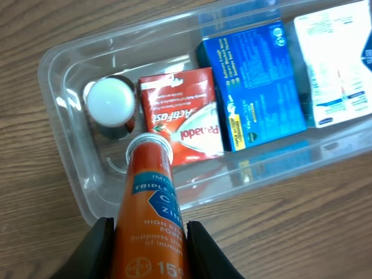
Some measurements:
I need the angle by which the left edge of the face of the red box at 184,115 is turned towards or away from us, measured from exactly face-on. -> 14° towards
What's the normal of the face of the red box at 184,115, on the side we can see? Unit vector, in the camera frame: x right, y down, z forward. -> [0.25, 0.07, -0.97]
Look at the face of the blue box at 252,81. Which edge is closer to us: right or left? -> left
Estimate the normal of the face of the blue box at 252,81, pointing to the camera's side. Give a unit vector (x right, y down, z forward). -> [0.18, 0.02, -0.98]
